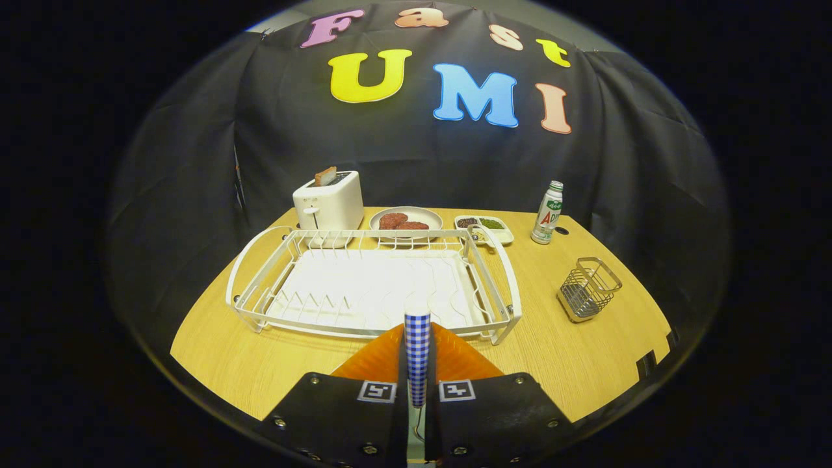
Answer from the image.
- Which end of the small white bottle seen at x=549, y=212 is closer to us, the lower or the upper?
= The upper end.
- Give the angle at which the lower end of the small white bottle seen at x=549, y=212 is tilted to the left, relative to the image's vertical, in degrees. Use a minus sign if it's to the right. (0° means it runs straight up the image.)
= 16
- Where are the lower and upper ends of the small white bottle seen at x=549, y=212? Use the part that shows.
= x=539, y=243 and x=557, y=181
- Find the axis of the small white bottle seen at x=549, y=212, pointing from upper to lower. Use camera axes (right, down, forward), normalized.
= [-0.04, 0.90, 0.43]
